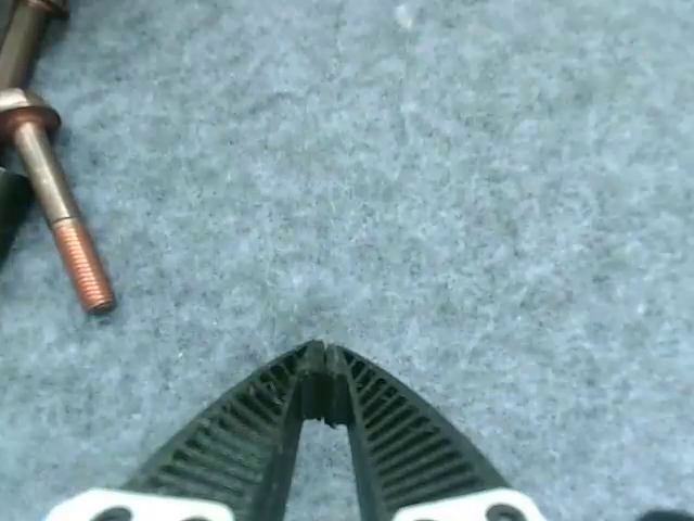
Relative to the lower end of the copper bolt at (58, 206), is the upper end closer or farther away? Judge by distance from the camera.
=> Farther away.
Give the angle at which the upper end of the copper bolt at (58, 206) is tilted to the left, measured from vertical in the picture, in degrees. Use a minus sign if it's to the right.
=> 23
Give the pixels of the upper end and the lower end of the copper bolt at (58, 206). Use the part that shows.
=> (9, 89) and (103, 312)
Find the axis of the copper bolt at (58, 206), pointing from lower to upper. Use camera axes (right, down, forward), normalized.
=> (-0.46, -0.88, 0.16)
